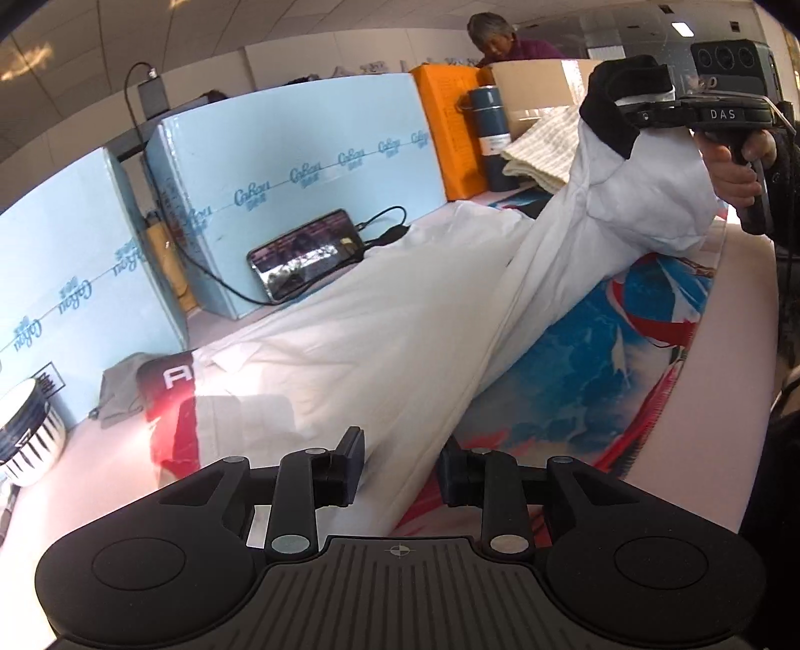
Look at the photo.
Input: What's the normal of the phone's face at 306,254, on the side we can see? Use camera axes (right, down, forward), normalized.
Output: (0.56, -0.12, -0.82)
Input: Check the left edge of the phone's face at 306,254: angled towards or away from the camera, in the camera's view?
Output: Towards the camera
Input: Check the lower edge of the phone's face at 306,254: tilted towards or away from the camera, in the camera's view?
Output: Towards the camera
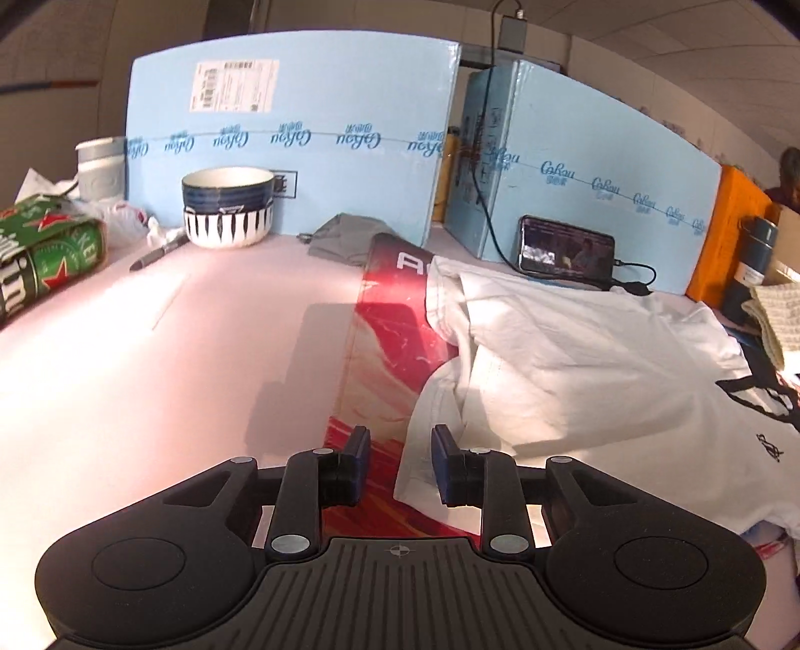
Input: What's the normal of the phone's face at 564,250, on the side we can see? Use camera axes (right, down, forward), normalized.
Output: (0.15, 0.17, -0.97)
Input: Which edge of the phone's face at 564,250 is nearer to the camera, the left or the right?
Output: The left edge
